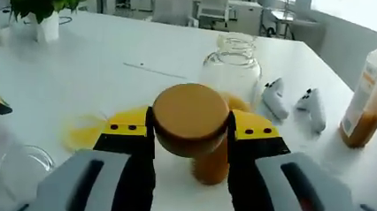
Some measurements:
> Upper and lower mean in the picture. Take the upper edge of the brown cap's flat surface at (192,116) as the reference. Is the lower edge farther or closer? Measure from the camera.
closer
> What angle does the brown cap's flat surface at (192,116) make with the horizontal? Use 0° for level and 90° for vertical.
21 degrees
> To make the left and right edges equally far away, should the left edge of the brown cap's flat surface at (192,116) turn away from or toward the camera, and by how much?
turn it 4 degrees away from the camera
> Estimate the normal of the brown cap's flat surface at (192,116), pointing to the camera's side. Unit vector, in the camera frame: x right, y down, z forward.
x=0.04, y=-0.53, z=-0.85
